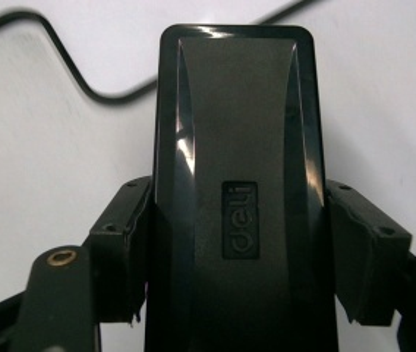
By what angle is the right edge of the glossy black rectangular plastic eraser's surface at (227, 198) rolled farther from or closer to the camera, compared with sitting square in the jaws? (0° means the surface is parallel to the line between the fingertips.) closer by 2°
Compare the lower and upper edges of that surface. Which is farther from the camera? upper
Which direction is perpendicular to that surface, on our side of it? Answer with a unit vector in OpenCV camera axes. (0.00, -0.22, -0.98)
